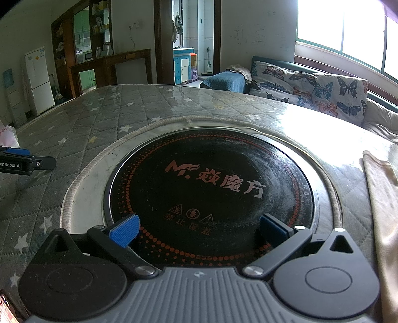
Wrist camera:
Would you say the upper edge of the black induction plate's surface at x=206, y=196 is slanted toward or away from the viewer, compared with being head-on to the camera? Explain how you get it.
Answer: Normal (right, down, forward): (0.00, -0.80, -0.60)
Result: Away from the viewer.
